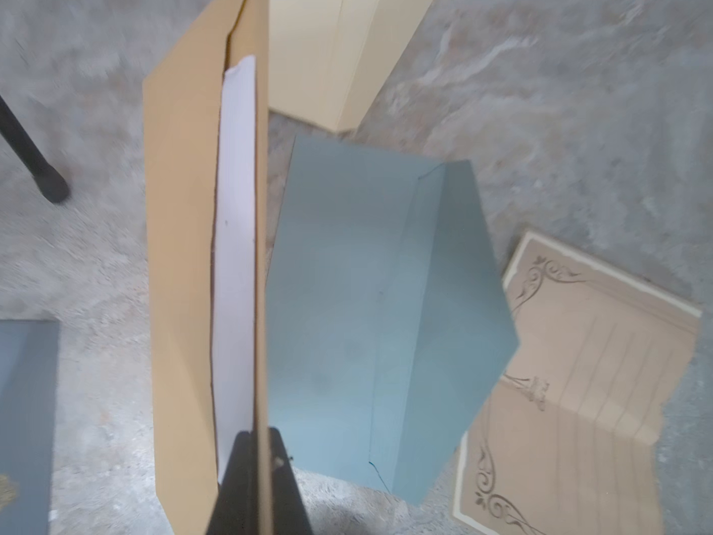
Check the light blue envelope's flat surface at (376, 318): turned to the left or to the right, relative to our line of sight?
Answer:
right
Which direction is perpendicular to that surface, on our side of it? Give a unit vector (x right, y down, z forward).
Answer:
(0.22, -0.06, -0.97)
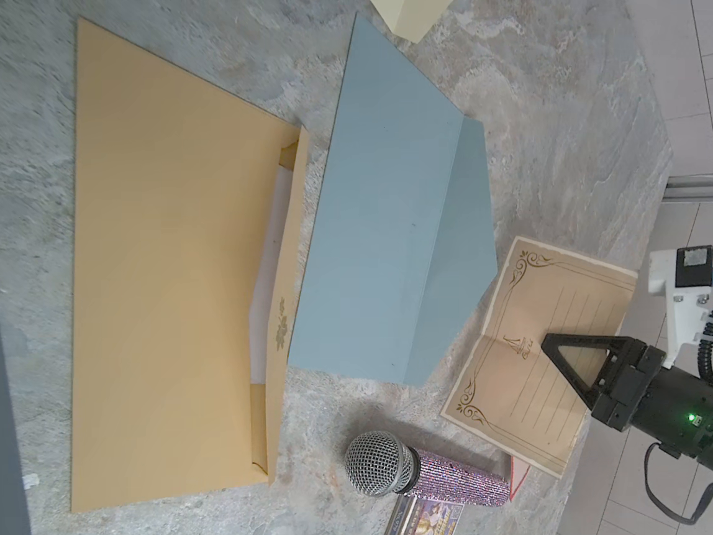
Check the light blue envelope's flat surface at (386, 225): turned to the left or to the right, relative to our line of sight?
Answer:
right
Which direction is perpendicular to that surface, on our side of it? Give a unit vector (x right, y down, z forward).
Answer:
(0.54, 0.07, -0.84)
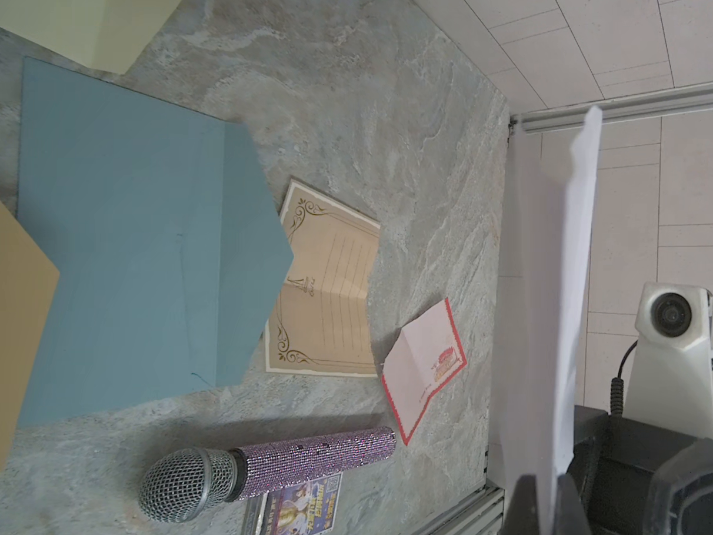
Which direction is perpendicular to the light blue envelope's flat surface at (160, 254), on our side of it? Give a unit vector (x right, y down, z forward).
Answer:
(0.64, 0.03, -0.77)
